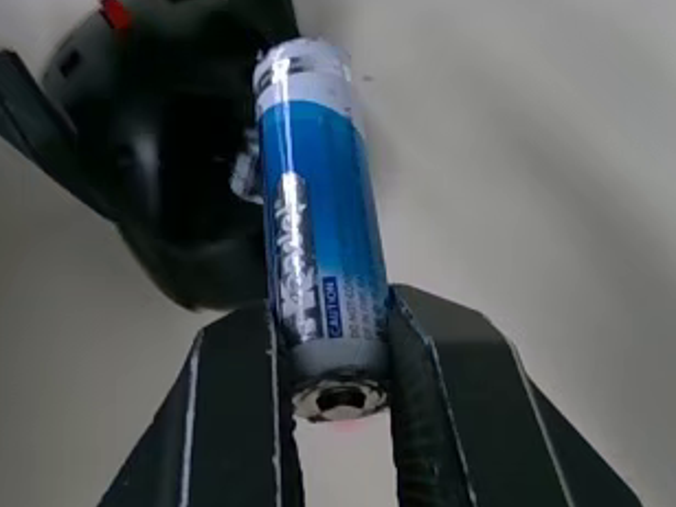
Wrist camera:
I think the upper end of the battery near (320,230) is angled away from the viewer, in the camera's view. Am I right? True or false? True
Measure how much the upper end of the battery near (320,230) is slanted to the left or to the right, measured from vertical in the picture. Left by 6°
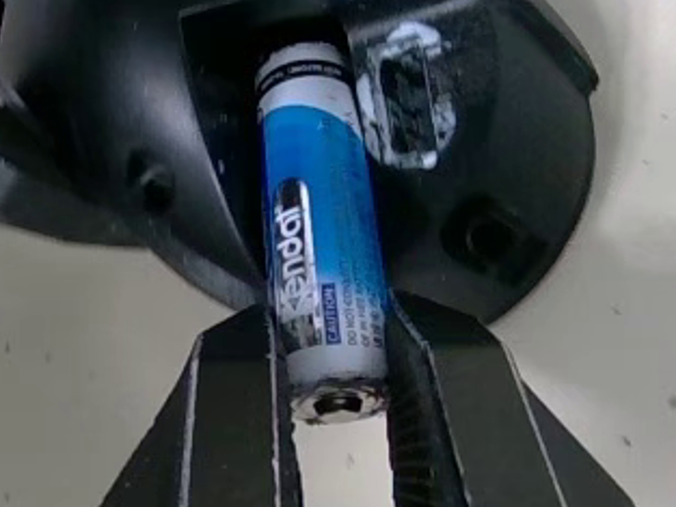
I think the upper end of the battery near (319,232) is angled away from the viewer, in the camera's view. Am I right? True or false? True
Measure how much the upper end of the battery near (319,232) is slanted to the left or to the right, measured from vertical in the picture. Left by 6°
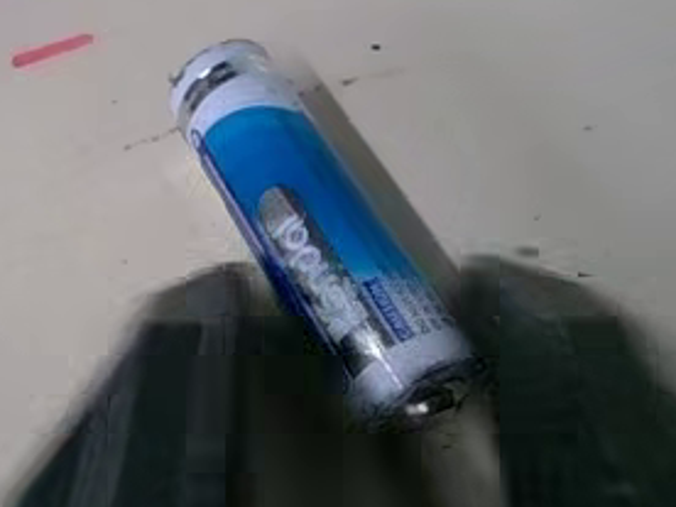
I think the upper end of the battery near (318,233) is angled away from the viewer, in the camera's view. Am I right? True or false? True
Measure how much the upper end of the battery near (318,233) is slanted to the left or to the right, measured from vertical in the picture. Left by 34°
